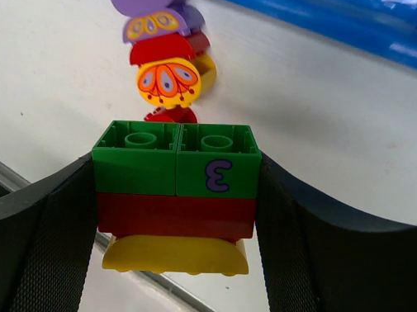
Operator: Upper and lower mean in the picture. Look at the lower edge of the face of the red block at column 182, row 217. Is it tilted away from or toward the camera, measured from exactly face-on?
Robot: Away from the camera.
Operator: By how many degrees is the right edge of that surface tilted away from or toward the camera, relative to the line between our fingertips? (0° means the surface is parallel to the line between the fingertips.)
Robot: Toward the camera by 2°.
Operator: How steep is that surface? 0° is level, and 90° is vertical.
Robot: 25°.
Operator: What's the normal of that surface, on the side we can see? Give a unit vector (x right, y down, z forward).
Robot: (0.01, 0.45, -0.89)
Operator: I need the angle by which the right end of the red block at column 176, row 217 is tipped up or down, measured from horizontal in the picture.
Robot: Down by 2°.
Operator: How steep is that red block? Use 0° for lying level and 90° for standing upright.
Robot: 24°.
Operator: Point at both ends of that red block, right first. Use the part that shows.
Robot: column 256, row 219 and column 95, row 214
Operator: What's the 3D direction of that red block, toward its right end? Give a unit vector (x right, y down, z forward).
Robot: (1.00, 0.02, 0.02)
